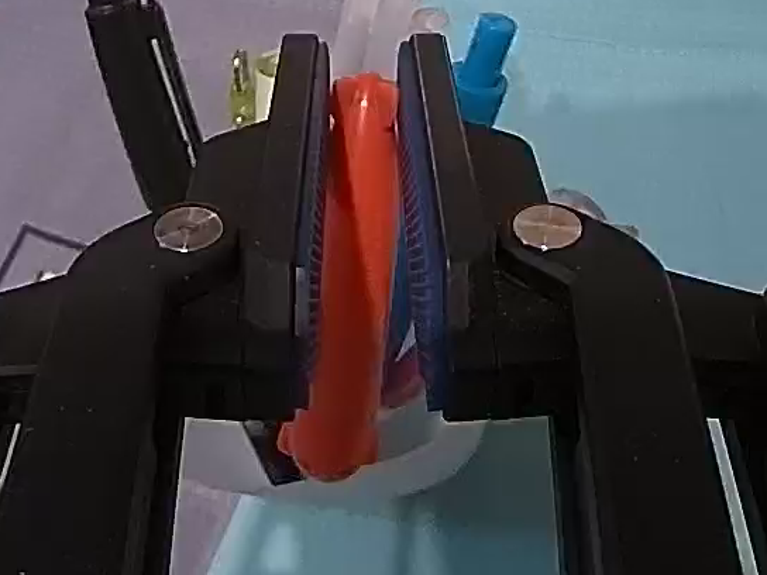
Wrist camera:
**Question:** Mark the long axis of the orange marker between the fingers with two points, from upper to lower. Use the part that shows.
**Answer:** (377, 74) and (337, 481)

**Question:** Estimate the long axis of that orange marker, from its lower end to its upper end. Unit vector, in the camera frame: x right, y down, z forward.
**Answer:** [0.09, -0.94, -0.32]

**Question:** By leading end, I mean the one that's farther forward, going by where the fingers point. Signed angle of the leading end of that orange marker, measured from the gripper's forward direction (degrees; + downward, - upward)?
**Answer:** -64

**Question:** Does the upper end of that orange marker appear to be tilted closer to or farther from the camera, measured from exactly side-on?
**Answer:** closer to the camera

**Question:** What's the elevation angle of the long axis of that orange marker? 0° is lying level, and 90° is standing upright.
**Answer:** 37°

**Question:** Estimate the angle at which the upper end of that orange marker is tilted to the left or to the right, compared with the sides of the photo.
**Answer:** 6° to the right

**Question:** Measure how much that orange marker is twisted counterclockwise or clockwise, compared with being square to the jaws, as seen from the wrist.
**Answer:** 5° clockwise

